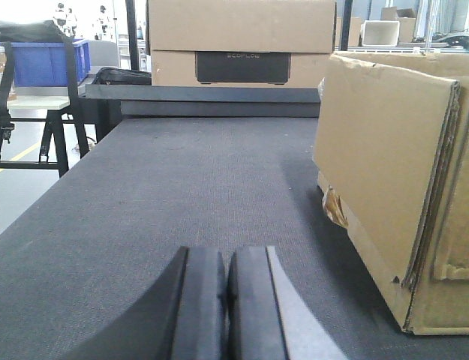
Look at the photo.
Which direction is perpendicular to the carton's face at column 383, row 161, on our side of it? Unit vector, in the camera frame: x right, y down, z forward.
(-1.00, -0.02, -0.03)
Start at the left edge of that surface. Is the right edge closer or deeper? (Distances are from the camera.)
Closer
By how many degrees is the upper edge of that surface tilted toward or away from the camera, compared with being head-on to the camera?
Away by 3 degrees
